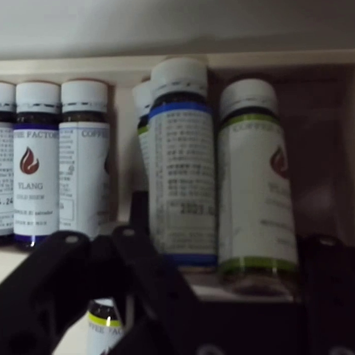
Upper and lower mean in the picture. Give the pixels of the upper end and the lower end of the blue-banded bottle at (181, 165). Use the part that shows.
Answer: (182, 57) and (181, 272)
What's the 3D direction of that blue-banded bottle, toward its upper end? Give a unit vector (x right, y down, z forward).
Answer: x=0.01, y=-0.99, z=0.15
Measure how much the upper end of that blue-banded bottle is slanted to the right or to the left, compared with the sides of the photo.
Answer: 0°
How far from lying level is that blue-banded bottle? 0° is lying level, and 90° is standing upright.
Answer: 10°
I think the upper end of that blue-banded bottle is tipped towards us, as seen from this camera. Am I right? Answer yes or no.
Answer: no
